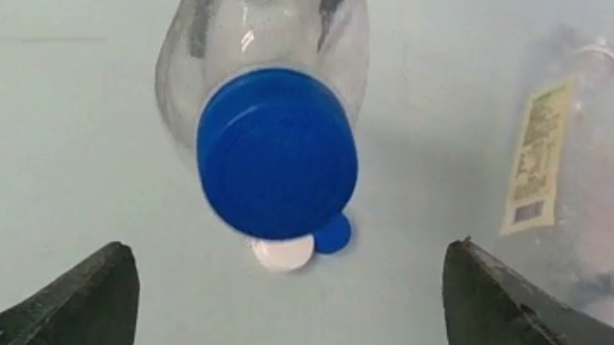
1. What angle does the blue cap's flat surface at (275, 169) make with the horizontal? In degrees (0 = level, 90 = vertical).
44°.
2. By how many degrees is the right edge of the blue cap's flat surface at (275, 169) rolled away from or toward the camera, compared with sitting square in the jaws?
Away from the camera by 6°.
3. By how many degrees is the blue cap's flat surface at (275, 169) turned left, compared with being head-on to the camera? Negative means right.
-4
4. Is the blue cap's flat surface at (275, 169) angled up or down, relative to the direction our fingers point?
Up.
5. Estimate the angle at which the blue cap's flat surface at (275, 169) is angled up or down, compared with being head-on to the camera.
Down by 20°.
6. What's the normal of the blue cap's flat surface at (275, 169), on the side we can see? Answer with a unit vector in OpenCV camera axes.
[0.11, 0.35, -0.93]
